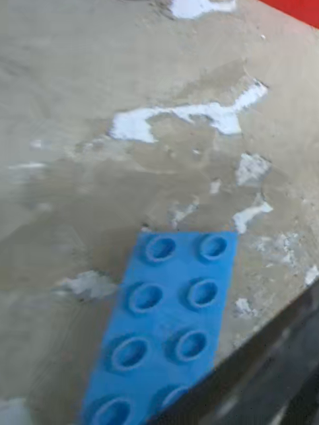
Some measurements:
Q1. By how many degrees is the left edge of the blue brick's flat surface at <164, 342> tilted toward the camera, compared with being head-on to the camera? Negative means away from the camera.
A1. 3

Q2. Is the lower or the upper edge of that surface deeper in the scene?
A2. upper

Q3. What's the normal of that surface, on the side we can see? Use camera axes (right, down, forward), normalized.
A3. [0.05, -0.33, -0.94]

